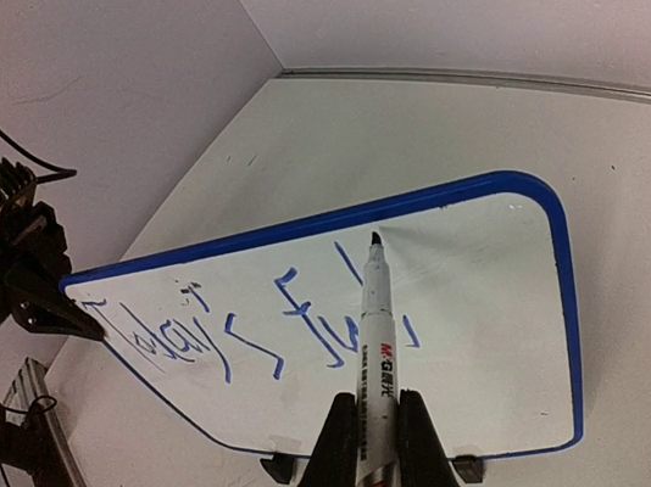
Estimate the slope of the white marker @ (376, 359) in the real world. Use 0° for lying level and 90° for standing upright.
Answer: 13 degrees
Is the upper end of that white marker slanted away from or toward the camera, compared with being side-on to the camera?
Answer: away
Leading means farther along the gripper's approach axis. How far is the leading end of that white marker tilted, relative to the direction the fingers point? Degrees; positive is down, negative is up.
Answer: -8
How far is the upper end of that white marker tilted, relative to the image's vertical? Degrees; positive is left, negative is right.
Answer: 0
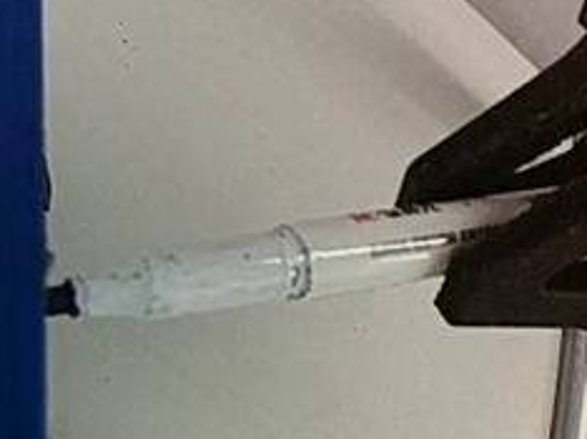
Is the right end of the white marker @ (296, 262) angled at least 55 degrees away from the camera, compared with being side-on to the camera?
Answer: no
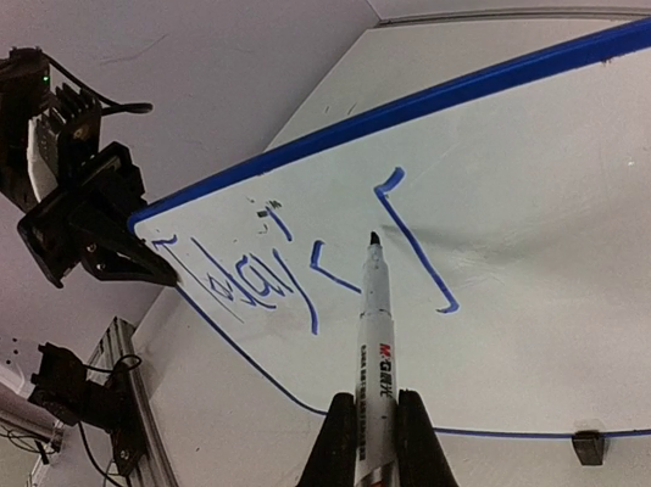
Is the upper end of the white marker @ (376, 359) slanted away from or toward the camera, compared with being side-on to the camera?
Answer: away
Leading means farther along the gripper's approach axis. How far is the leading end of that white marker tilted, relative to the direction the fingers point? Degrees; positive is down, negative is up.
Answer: -2
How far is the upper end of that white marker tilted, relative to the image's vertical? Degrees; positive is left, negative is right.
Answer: -1
